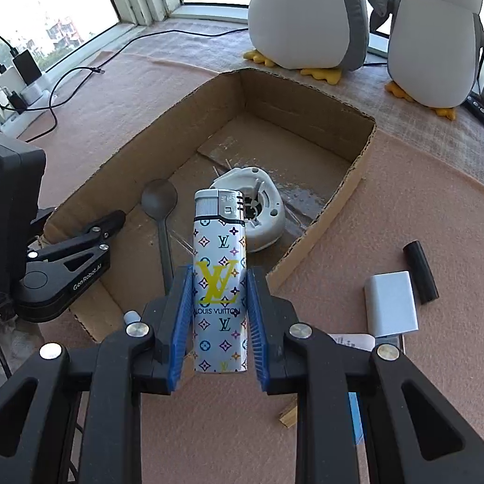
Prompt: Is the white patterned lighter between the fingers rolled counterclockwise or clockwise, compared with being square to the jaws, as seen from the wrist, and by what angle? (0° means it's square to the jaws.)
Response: 0 deg

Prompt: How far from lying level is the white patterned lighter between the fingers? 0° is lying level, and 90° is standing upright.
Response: 17 deg

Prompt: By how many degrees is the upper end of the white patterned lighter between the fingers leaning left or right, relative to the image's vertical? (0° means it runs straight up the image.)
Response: 0 deg

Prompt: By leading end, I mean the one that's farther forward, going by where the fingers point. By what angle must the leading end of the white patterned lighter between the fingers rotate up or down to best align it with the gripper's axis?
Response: turn it down by 58 deg

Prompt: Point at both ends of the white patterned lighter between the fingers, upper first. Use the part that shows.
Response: 220,188 and 219,373

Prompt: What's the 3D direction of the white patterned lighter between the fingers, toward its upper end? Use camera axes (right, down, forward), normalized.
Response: x=-0.01, y=-0.99, z=0.15

